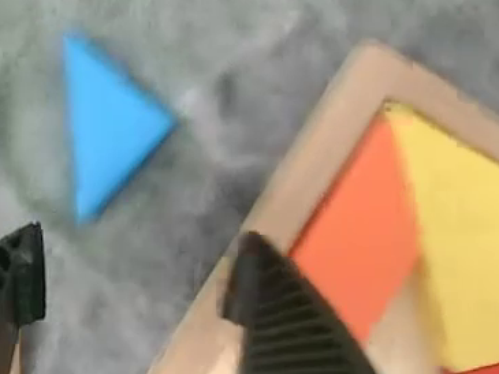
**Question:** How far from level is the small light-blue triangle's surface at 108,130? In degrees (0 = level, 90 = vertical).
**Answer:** 4°

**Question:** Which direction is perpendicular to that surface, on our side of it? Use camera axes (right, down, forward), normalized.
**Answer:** [0.17, 0.11, -0.98]

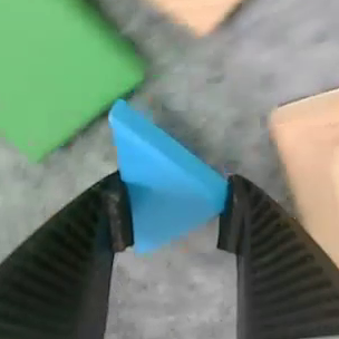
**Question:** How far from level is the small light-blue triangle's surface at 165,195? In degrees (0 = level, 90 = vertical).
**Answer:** 12°

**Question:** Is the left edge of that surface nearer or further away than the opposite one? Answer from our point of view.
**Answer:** further away

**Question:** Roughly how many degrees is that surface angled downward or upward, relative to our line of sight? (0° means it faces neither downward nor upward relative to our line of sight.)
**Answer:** down by 50°

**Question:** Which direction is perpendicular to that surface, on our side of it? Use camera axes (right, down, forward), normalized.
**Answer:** [-0.16, 0.72, -0.67]

